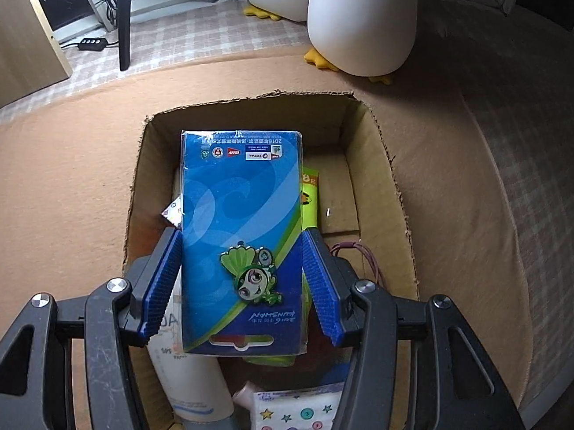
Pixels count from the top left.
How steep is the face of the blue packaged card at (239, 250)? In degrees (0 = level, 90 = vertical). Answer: 13°
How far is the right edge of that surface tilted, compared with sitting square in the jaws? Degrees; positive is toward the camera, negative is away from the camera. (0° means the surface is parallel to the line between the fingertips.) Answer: 1
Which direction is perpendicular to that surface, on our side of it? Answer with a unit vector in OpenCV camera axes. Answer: x=0.16, y=-0.10, z=-0.98
